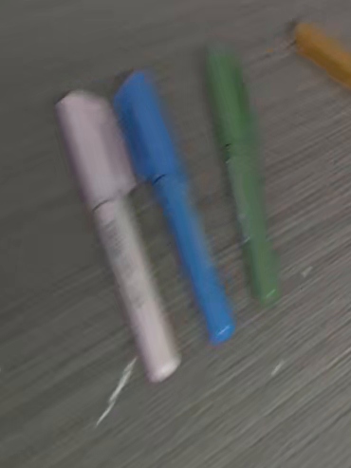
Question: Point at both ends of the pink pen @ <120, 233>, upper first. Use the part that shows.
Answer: <76, 90> and <166, 377>

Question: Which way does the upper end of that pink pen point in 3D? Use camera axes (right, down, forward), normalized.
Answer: [-0.34, -0.88, 0.33]

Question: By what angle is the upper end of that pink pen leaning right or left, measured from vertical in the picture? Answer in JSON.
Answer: {"direction": "left", "degrees": 17}

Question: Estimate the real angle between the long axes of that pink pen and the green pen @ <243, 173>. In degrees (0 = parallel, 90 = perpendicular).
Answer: 9°

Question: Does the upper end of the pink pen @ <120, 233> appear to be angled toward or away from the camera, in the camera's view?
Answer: Away

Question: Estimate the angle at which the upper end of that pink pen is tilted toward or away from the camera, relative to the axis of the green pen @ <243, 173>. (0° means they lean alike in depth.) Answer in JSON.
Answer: {"direction": "toward", "degrees": 1}

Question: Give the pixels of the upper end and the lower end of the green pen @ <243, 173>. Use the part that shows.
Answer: <218, 46> and <269, 305>

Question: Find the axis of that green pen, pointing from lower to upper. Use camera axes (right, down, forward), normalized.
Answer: [-0.19, -0.92, 0.35]

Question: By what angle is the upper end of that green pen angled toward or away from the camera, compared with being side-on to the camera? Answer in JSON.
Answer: {"direction": "away", "degrees": 24}

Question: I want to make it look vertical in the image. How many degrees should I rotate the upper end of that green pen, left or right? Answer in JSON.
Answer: {"turn": "right", "degrees": 11}

